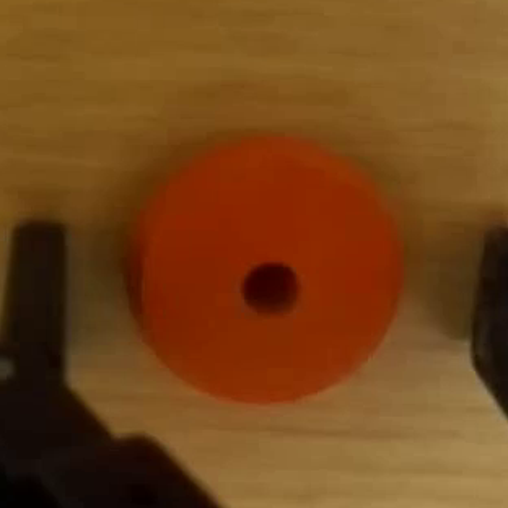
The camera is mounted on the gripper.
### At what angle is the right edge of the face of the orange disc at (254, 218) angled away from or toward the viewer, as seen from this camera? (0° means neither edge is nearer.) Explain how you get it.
Normal (right, down, forward): (0.17, 0.32, -0.93)
Result: Away from the viewer by 10 degrees.

